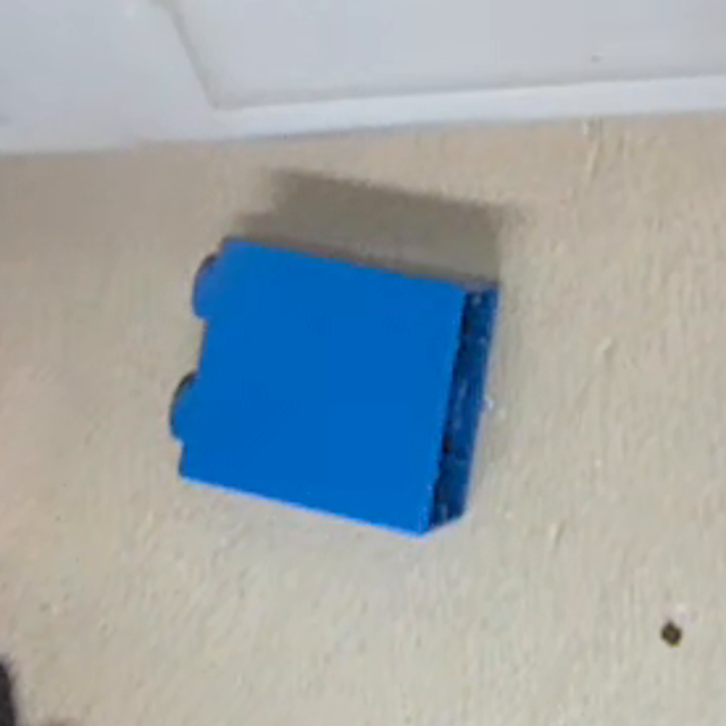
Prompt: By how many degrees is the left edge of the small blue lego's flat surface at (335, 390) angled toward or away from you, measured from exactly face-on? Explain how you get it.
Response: Normal (right, down, forward): (-0.38, 0.04, -0.92)
Result: 23° away from me

